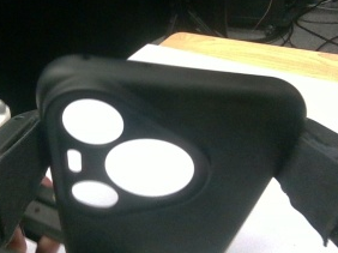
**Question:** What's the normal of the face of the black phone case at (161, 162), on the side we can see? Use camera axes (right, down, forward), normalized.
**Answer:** [0.11, 0.49, -0.87]

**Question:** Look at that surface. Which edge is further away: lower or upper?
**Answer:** lower

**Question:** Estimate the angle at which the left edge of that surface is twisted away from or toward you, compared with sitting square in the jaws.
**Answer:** away by 2°

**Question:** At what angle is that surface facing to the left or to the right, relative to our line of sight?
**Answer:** right by 5°

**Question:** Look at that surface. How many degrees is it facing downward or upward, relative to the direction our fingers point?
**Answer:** down by 8°

